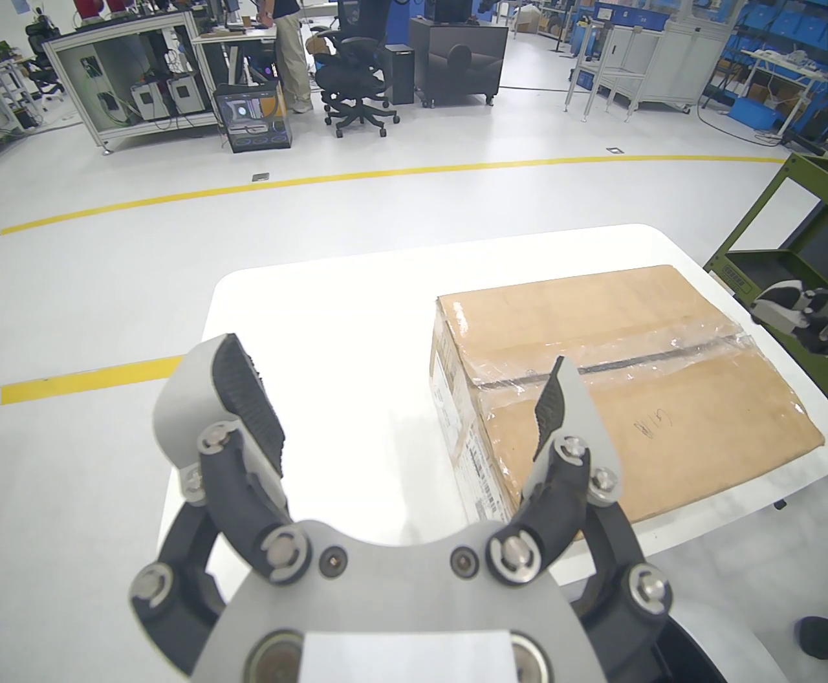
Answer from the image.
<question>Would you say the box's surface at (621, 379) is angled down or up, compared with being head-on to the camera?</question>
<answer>Up</answer>
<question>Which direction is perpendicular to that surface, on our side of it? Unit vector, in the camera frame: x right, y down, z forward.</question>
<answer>(0.02, -0.59, -0.81)</answer>
